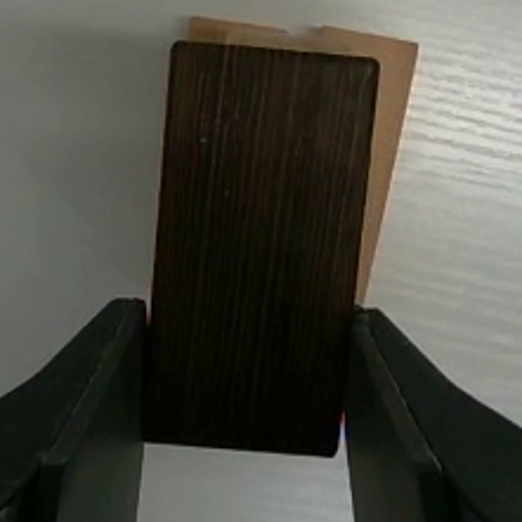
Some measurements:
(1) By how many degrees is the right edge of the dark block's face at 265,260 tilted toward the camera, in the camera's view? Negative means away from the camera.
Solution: 1
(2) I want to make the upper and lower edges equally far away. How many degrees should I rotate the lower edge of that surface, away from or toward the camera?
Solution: turn it 10 deg toward the camera
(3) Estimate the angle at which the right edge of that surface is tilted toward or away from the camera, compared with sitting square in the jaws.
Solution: 2 deg toward the camera
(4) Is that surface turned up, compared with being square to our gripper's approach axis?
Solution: yes
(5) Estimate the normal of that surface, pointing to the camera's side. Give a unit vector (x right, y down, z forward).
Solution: x=-0.03, y=0.18, z=-0.98
